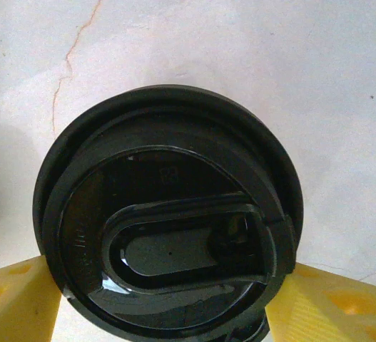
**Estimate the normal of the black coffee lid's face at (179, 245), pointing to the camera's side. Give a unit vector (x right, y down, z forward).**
(-0.01, 0.27, -0.96)

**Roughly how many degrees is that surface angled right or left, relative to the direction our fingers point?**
left by 5°

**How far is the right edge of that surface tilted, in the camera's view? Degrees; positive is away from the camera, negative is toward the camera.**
-3

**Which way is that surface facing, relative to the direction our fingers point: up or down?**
up

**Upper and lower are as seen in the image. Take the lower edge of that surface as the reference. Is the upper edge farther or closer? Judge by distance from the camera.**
closer

